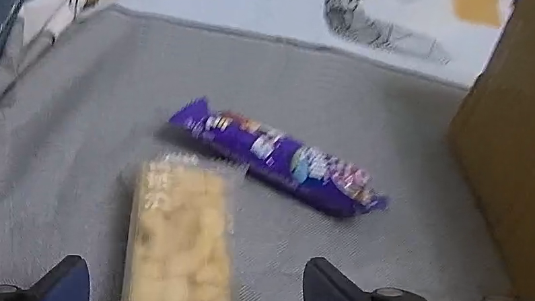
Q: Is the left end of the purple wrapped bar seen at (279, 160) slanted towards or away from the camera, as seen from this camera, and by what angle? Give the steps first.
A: Ends: left (174, 108); right (383, 212)
Axis, right to left (right, down, forward): (-0.90, -0.44, 0.07)
Result: 2° away
